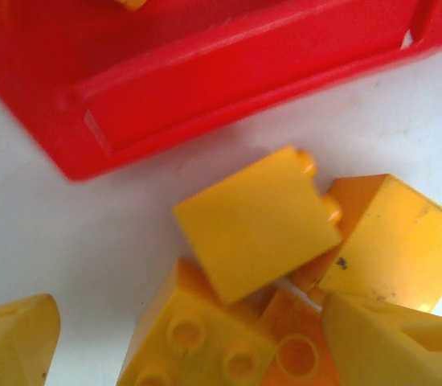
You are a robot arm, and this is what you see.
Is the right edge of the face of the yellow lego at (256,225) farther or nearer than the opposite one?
Farther
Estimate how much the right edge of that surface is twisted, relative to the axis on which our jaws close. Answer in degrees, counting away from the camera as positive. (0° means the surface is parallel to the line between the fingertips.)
1
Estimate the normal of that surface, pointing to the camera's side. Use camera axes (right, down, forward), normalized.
[0.12, 0.00, -0.99]
